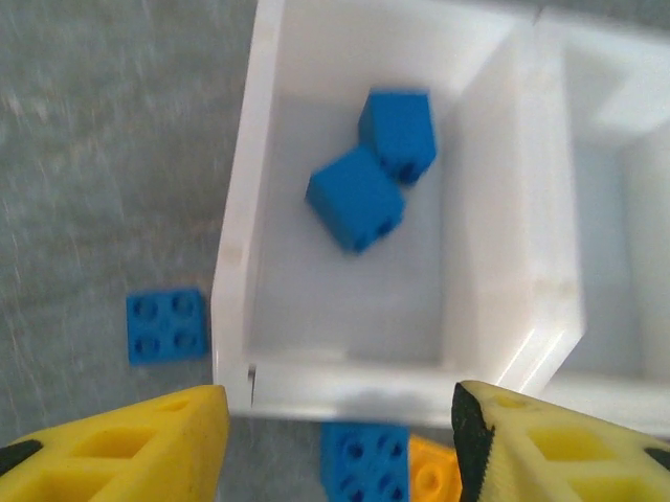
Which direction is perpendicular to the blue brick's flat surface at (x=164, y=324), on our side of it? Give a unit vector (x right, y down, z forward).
[0.15, -0.17, -0.97]
